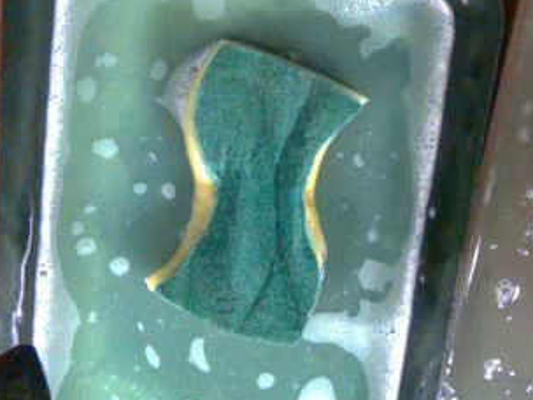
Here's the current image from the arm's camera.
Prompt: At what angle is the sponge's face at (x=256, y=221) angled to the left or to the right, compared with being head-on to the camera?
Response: to the right by 5°

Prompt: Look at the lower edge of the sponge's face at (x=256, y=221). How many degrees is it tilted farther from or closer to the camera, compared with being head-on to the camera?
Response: farther from the camera by 6°

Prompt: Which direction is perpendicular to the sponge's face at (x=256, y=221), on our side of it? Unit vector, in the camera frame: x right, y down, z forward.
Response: (0.10, 0.07, -0.99)

